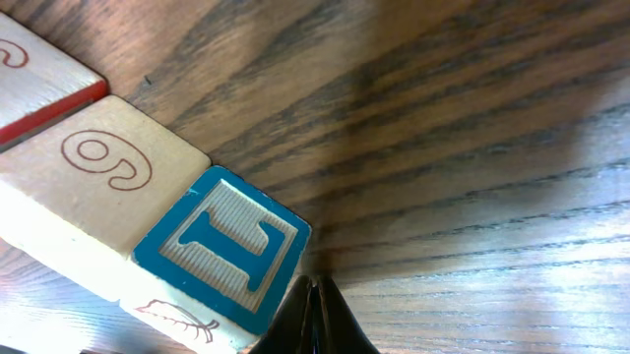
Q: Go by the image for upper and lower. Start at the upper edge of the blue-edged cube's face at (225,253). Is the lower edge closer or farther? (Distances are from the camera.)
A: closer
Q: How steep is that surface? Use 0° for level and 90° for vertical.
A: 89 deg
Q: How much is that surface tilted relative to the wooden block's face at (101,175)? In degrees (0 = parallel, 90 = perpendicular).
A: 0 deg
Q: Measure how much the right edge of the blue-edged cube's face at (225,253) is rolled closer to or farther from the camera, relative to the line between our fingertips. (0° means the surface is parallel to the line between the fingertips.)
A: farther from the camera by 29 deg
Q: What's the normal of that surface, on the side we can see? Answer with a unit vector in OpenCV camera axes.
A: [0.48, -0.57, -0.67]
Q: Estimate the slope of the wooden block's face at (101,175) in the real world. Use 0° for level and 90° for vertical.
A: 89 deg
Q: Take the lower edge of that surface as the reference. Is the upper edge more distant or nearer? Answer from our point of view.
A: more distant
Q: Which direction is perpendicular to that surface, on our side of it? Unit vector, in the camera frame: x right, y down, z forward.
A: [0.48, -0.57, -0.66]
